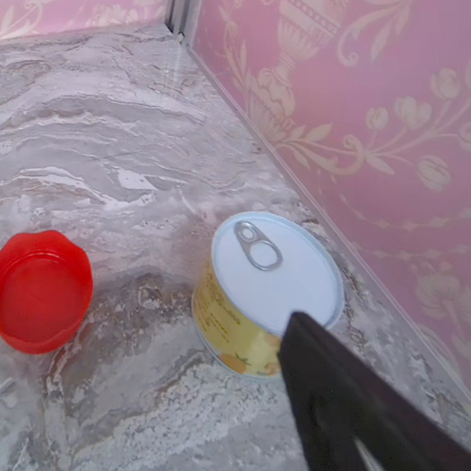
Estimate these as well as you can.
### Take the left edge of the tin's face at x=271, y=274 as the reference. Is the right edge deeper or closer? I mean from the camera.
Deeper

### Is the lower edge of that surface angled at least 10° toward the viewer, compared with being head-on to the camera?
Yes

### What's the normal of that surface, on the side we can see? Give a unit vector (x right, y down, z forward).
(0.26, -0.56, -0.79)

